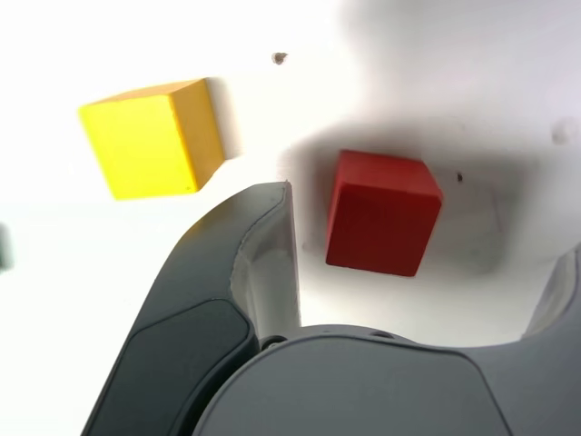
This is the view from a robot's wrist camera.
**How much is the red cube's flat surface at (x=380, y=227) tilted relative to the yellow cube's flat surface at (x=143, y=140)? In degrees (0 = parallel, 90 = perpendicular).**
2°.

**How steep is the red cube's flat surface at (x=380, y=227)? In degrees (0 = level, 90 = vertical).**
1°.

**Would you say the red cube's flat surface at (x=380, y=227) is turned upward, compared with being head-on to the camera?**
No.

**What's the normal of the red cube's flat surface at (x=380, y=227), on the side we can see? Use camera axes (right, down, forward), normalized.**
(-0.13, 0.48, -0.87)

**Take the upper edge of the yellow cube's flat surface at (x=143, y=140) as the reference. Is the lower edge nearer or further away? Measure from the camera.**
Further away.

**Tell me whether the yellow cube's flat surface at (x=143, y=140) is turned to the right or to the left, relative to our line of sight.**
To the left.

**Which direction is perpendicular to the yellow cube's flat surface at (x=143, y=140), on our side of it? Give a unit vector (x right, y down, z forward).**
(-0.11, 0.47, -0.88)

